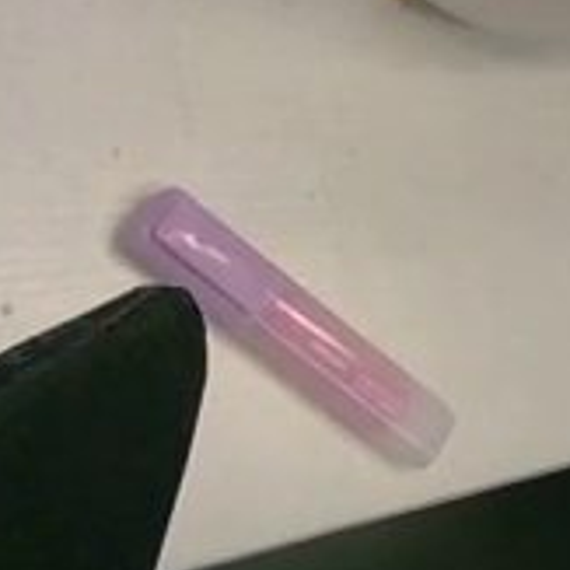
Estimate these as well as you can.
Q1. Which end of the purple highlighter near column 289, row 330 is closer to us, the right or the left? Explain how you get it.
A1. Ends: left column 138, row 203; right column 437, row 453
Axis, right to left (right, down, forward): (-0.72, -0.64, -0.26)
Result: left

